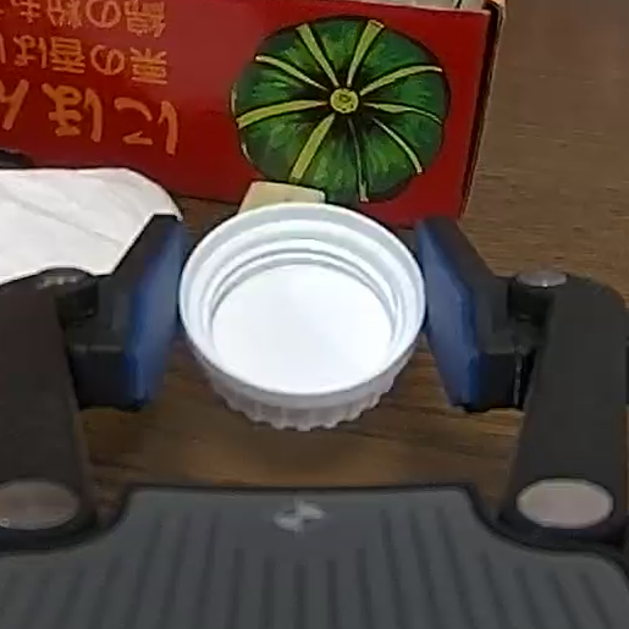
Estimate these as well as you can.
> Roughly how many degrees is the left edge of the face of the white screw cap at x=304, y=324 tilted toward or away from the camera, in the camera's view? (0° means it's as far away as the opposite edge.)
1° toward
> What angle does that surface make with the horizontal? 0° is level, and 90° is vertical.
21°
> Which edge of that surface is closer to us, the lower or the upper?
Lower
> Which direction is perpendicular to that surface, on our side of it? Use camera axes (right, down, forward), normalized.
x=0.03, y=-0.48, z=-0.88
